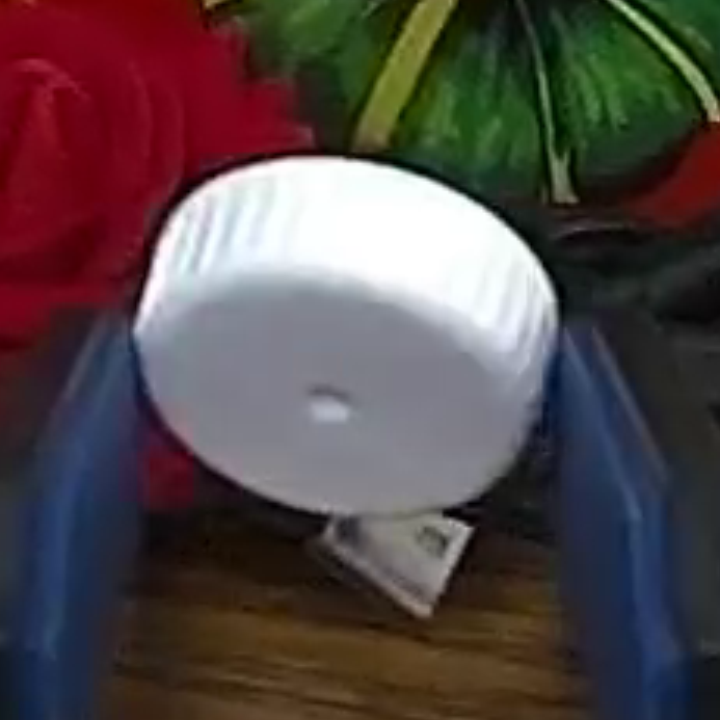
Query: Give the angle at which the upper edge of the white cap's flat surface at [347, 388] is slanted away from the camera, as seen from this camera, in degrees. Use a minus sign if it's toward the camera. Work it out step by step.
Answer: Normal (right, down, forward): x=-0.14, y=0.64, z=-0.76
Result: -41
